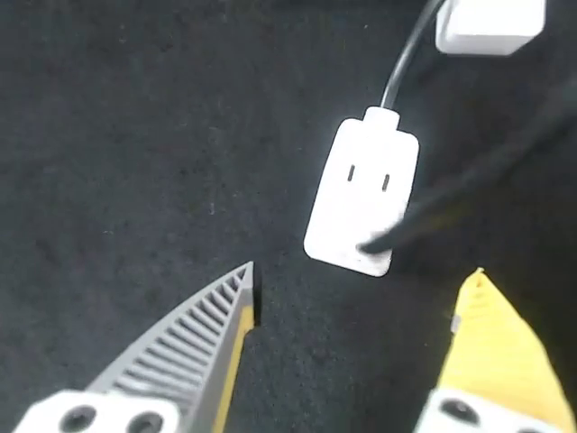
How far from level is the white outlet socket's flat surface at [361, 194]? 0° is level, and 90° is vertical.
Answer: 2°
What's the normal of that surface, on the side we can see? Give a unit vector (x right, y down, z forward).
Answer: x=-0.07, y=0.01, z=-1.00
